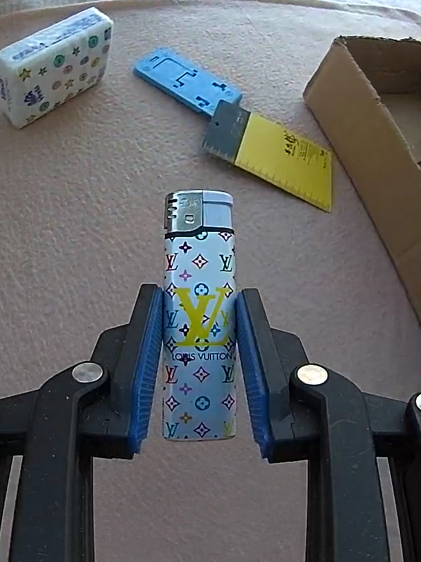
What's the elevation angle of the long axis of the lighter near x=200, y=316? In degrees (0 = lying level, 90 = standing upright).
9 degrees
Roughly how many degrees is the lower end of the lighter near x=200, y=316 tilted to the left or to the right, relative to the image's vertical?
Left by 2 degrees
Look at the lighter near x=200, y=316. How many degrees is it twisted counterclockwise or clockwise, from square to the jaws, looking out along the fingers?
CW by 2 degrees
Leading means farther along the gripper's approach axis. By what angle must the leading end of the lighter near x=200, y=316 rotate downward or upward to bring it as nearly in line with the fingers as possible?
Turn it down by 53 degrees
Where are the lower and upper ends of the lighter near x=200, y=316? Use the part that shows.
x=196, y=441 and x=204, y=190
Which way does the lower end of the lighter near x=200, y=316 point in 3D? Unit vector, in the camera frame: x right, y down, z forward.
[-0.02, 0.99, -0.16]
